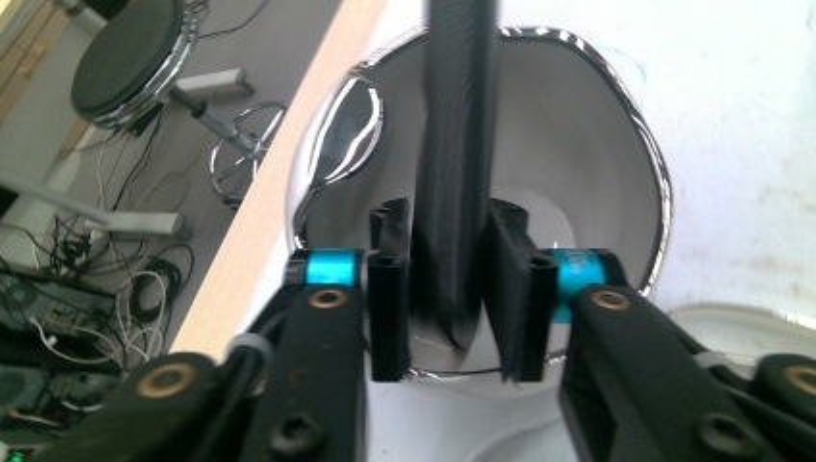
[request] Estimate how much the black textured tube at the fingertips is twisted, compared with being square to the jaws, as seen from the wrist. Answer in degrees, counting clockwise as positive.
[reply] 5
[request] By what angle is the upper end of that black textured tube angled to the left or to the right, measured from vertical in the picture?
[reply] To the right by 6°
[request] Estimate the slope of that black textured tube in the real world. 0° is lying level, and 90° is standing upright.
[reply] 26°
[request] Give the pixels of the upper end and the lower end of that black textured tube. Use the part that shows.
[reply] x=473, y=0 and x=437, y=340
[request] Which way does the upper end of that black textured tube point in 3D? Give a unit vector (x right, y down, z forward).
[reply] [0.09, -0.99, -0.11]
